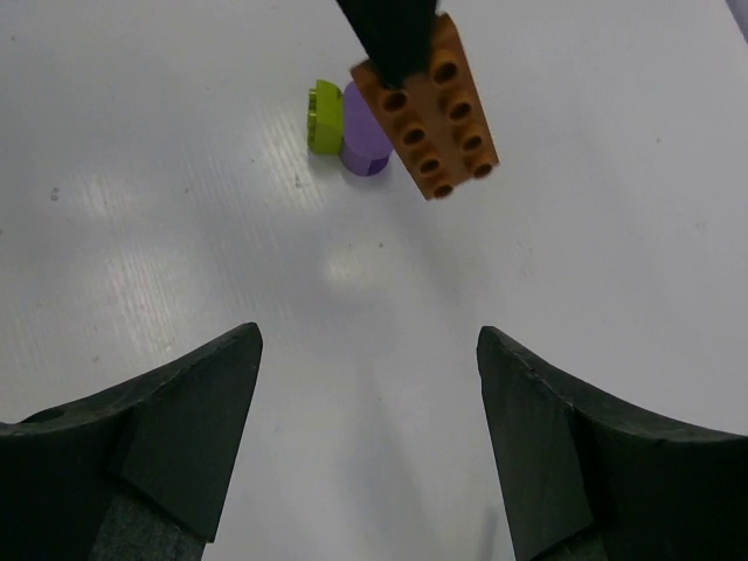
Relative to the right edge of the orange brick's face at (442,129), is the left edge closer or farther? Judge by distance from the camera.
Closer

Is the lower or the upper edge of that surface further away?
The lower edge

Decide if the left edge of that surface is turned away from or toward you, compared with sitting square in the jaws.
Toward me

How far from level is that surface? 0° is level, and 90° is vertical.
66 deg

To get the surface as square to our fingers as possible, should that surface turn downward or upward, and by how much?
Turn it upward by 7 deg

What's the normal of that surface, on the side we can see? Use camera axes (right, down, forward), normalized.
[0.17, 0.83, -0.53]

